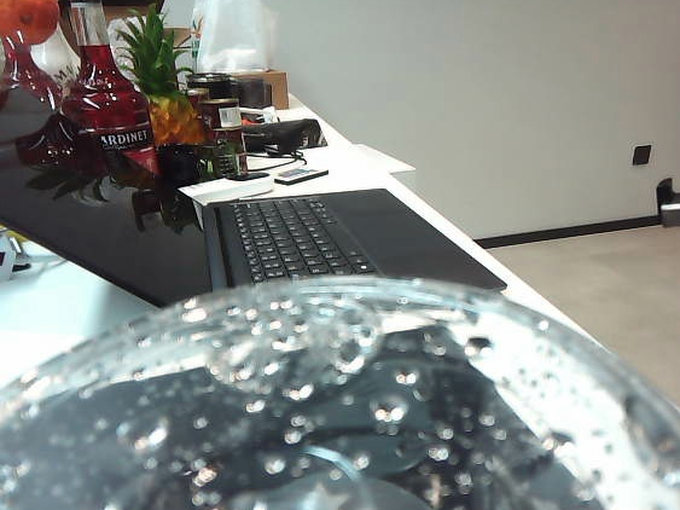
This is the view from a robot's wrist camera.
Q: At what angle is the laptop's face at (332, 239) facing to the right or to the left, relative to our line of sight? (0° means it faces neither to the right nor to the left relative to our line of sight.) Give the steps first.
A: Normal (right, down, forward): (-0.03, -0.93, -0.38)
Result: 5 degrees to the left.
